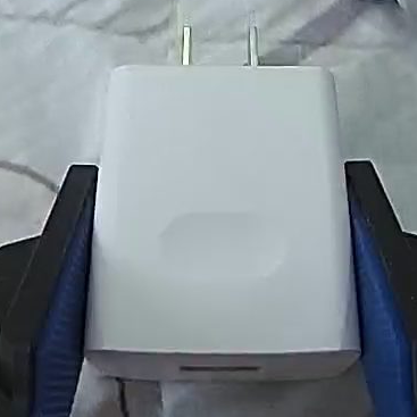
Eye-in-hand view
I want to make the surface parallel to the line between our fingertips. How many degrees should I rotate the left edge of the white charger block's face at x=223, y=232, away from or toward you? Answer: turn it toward me by 2°
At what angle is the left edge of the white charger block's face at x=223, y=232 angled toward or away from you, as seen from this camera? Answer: away by 1°
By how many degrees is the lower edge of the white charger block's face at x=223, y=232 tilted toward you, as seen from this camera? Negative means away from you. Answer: 21
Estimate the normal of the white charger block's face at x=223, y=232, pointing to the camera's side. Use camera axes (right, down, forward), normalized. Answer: [-0.03, -0.38, -0.92]
